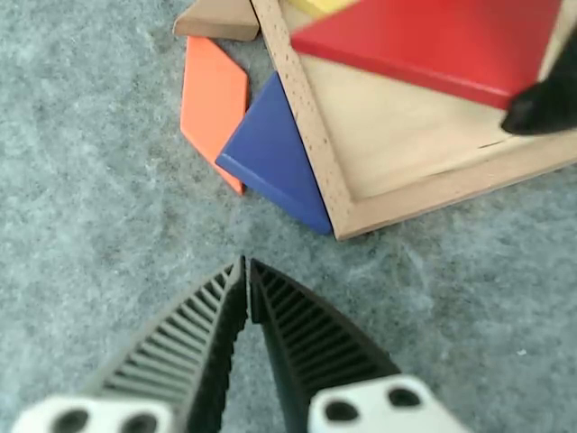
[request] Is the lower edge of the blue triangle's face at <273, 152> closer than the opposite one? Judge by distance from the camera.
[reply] Yep
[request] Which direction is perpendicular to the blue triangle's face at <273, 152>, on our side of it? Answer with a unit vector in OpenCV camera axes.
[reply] x=0.01, y=-0.18, z=-0.98
